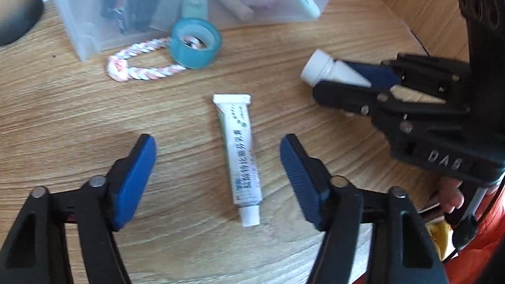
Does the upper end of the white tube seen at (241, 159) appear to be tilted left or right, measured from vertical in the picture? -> Left.
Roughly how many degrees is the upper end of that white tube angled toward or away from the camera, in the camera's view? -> Away from the camera by 20 degrees.
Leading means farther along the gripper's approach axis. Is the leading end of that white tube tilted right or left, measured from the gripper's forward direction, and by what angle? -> Left by 7 degrees.
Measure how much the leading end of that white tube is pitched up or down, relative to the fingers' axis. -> Up by 36 degrees.
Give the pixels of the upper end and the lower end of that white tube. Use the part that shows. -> (229, 91) and (251, 226)
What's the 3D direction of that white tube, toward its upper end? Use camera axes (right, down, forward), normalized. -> [-0.19, -0.91, 0.37]
